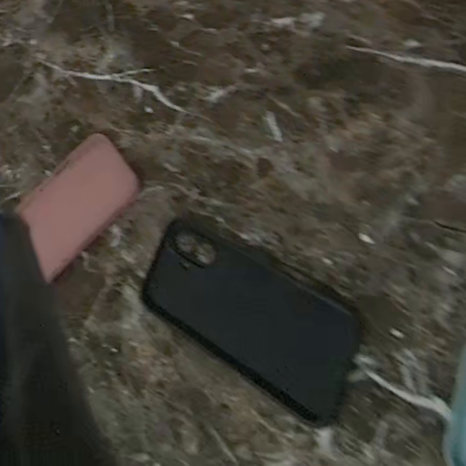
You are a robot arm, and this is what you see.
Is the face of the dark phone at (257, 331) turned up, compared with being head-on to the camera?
yep
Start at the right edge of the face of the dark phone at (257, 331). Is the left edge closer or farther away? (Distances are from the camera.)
farther away
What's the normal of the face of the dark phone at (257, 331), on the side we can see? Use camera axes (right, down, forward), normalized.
(-0.34, -0.37, -0.86)
